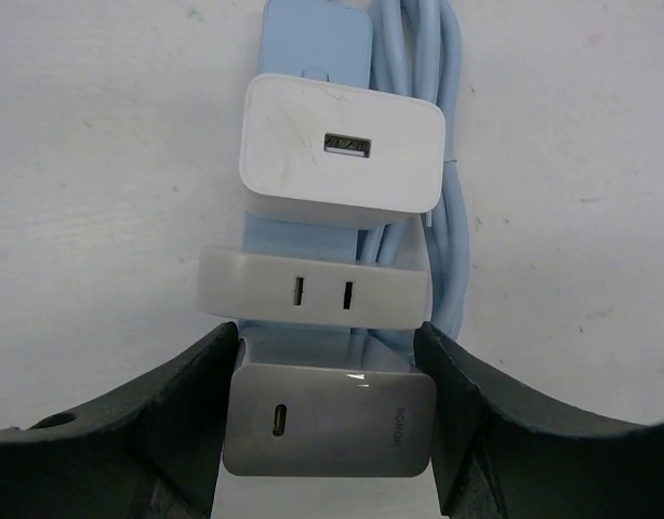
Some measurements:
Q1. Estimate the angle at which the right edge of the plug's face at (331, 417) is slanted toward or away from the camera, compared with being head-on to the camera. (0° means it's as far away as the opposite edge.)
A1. away by 7 degrees

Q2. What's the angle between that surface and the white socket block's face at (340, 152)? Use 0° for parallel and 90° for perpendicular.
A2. 2 degrees

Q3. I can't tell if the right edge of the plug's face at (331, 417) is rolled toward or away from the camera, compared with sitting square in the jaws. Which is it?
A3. away

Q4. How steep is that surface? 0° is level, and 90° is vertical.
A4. 0 degrees

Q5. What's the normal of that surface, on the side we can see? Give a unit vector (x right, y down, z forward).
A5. x=0.12, y=-0.03, z=-0.99

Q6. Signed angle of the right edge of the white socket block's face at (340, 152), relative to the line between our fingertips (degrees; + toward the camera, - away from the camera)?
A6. -10

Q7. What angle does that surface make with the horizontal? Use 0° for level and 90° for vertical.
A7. 1 degree

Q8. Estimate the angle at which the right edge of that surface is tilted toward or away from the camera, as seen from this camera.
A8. away by 10 degrees

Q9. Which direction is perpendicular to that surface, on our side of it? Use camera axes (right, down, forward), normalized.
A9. x=0.14, y=-0.02, z=-0.99

